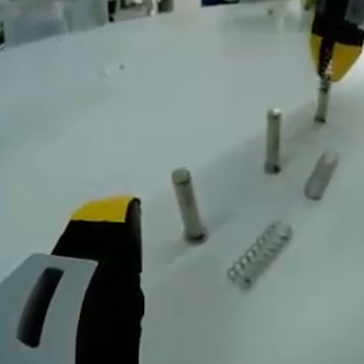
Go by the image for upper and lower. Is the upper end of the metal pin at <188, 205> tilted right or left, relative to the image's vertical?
left
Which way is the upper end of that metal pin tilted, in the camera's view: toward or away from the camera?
toward
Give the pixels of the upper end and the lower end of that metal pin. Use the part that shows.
<179, 169> and <197, 241>
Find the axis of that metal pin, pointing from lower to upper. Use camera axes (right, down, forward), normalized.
(-0.14, -0.72, -0.68)
